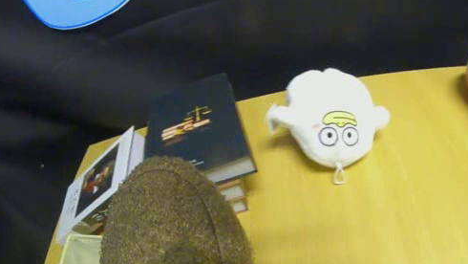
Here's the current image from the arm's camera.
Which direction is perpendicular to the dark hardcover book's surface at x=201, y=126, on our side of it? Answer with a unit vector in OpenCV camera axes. [-0.36, -0.72, -0.60]
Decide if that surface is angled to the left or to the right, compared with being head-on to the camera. left
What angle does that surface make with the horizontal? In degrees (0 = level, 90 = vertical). 1 degree
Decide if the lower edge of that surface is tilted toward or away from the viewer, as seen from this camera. toward
